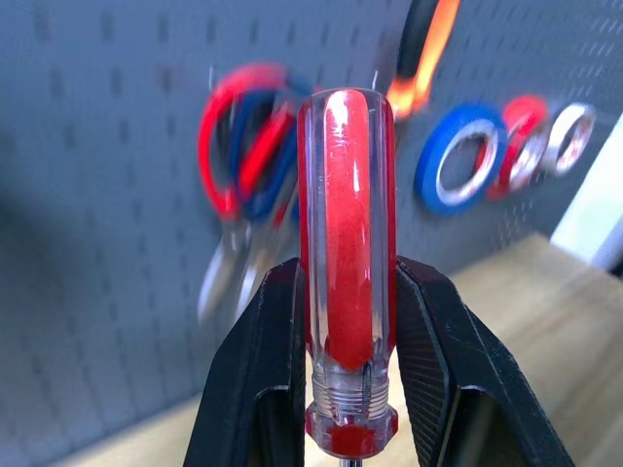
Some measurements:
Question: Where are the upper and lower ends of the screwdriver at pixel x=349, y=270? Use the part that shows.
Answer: x=347, y=88 and x=351, y=466

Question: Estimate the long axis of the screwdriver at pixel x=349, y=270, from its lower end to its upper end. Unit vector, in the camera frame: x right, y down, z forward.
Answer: (-0.02, -1.00, -0.04)

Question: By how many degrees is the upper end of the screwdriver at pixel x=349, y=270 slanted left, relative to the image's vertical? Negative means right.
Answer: 1

